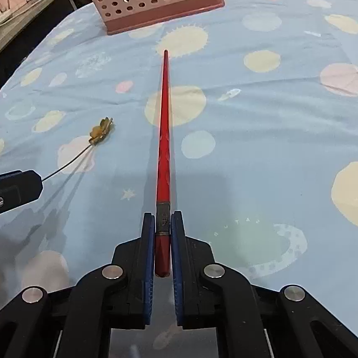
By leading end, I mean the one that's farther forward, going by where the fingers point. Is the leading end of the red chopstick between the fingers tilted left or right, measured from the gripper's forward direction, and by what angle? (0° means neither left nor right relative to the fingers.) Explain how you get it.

Ends: upper (165, 50); lower (162, 276)
Axis, lower to upper (right, down, forward): [-0.03, -0.75, 0.66]
Fingers: [-0.06, -0.33, 0.94]
Result: 1° right.

